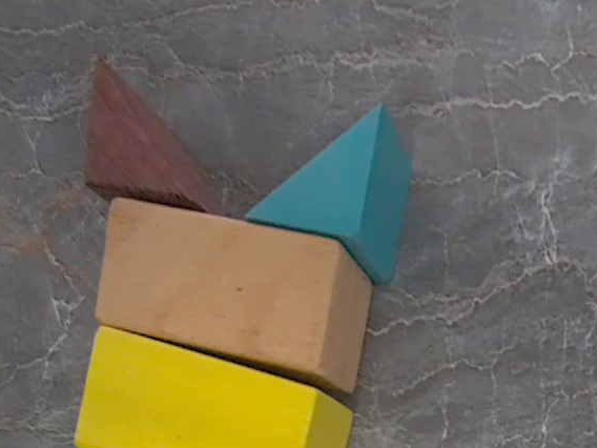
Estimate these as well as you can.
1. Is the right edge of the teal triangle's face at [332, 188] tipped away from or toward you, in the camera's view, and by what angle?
Toward by 19°
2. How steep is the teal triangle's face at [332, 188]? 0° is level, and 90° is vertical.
2°
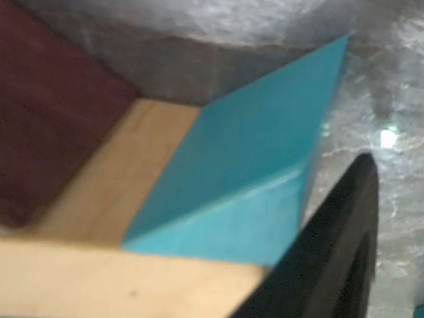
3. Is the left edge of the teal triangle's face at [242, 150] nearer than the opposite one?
No
